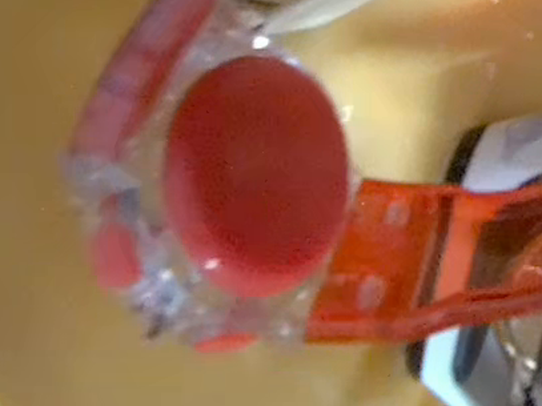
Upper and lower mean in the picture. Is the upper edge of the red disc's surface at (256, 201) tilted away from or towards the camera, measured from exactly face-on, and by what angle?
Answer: 2 deg away from the camera
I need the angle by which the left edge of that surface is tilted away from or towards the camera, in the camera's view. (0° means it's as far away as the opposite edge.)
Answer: 28 deg towards the camera
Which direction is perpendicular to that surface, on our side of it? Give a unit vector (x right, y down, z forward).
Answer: x=0.49, y=-0.03, z=-0.87
